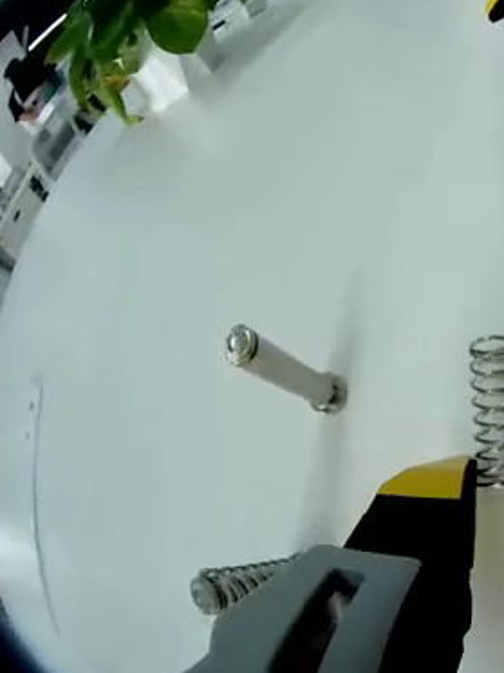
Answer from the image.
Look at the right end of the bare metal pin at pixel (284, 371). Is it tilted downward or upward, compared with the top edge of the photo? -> down
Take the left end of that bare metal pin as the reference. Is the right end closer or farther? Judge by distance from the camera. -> farther
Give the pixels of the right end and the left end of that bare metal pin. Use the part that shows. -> (344, 402) and (226, 336)
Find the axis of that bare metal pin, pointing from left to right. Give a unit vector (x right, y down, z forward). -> (0.59, 0.36, 0.72)
